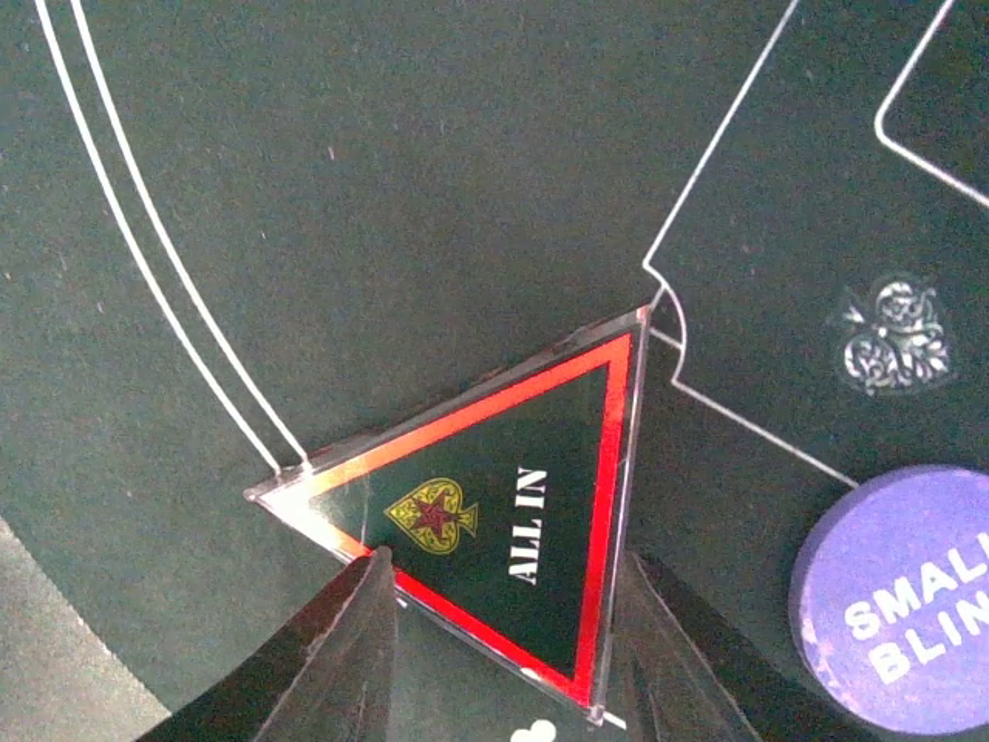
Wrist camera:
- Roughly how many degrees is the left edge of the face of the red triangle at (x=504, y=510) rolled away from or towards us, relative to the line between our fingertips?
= Away from us by 3 degrees.
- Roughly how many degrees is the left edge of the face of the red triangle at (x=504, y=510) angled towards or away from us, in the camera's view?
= Away from us by 3 degrees.
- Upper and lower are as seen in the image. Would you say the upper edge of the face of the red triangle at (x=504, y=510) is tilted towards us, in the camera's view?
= Yes.
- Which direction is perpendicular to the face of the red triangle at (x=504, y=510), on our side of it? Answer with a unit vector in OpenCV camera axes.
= (-0.07, 0.19, -0.98)
